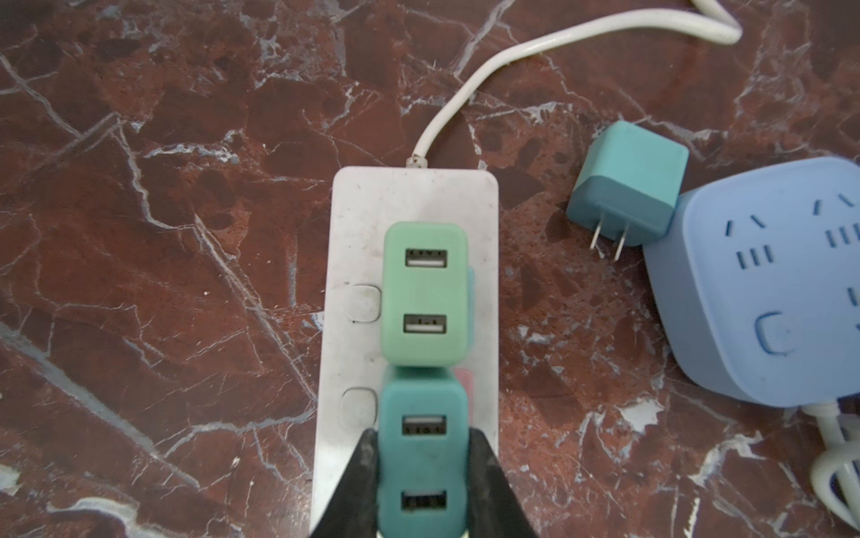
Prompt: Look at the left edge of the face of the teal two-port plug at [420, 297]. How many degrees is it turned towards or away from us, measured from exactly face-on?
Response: Towards us by 3°.

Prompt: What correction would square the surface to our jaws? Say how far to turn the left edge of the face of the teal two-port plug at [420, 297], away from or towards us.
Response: Turn it away from us by 2°.

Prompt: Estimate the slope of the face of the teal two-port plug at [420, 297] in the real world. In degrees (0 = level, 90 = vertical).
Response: 3°.

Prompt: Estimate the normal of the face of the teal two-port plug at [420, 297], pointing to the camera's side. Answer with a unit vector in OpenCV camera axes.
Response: [0.07, -0.15, -0.99]

